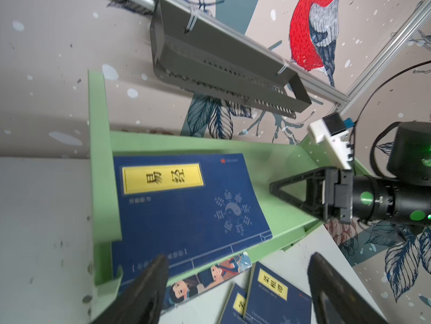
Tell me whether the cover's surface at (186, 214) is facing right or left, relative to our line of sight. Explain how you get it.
Normal (right, down, forward): x=0.41, y=-0.56, z=-0.72
Result: right
